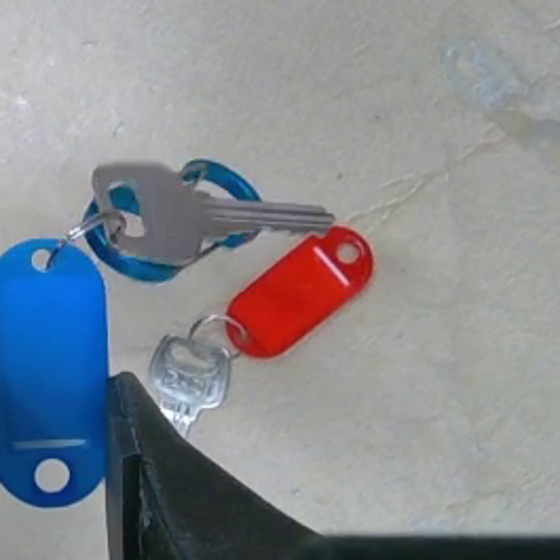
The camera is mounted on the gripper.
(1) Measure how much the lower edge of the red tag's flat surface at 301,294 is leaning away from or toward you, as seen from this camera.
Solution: 0 deg
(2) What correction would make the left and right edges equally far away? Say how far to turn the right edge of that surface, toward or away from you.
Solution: turn it 1 deg away from me
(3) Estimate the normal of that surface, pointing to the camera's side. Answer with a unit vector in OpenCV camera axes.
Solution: [-0.04, -0.02, -1.00]
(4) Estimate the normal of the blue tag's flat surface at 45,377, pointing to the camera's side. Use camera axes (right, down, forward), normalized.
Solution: [0.32, 0.09, -0.94]
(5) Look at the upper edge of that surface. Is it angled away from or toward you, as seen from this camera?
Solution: toward
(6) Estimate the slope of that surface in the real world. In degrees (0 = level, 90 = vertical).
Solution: 20 deg
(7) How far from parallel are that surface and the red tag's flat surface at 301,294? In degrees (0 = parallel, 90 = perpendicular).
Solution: 22 deg
